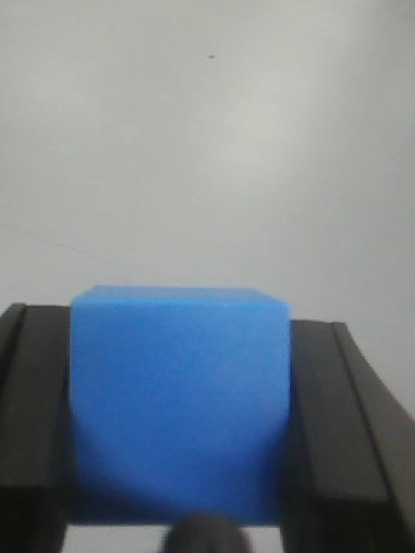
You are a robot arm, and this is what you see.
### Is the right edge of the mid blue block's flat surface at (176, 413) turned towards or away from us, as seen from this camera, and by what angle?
3 degrees away

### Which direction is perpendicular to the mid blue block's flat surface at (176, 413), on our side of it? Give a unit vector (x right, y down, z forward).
(0.10, 0.07, -0.99)

